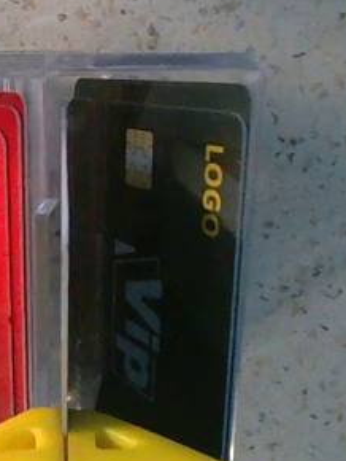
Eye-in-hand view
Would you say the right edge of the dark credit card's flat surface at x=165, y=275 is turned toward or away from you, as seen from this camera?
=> Toward
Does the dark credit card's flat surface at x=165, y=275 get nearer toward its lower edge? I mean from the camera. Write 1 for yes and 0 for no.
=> 0
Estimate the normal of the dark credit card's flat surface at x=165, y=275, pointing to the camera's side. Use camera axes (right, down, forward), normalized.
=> x=-0.65, y=0.17, z=-0.74
